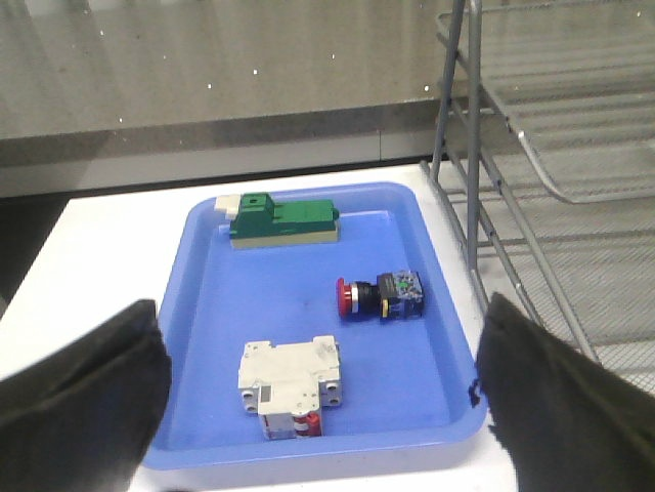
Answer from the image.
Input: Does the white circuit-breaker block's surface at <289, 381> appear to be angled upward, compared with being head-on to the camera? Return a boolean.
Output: true
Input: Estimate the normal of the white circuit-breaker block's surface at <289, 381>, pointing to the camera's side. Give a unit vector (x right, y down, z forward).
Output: [-0.06, -0.76, -0.65]
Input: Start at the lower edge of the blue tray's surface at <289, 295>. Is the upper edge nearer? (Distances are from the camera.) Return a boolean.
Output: false
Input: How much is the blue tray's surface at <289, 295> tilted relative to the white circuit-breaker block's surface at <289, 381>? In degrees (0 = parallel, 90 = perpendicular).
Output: 1 degree
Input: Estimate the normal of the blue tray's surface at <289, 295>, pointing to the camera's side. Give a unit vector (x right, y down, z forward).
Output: [-0.07, -0.77, -0.64]
